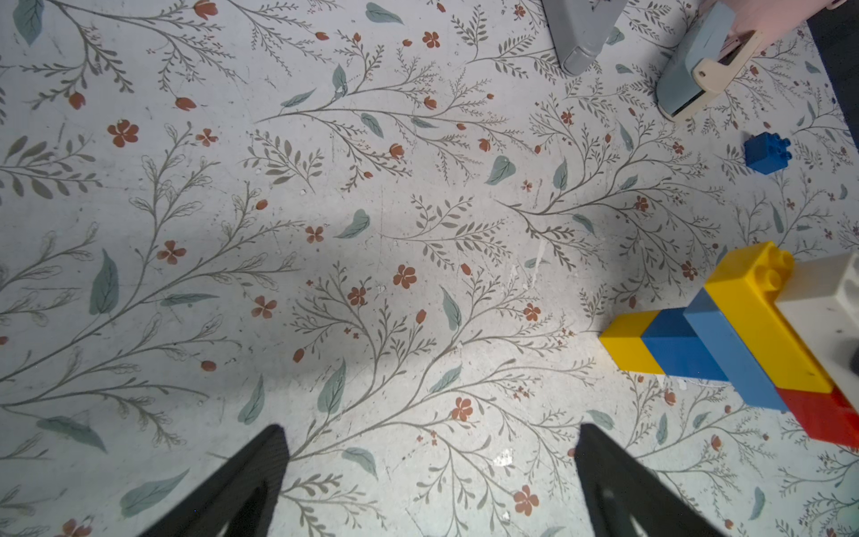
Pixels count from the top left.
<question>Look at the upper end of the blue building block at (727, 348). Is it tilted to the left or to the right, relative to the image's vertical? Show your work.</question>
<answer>Ends: upper (690, 294); lower (773, 413)
Result: To the left.</answer>
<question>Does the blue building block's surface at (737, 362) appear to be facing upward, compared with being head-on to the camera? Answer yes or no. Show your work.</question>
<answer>Normal (right, down, forward): [-0.76, 0.52, -0.39]
Result: No.</answer>
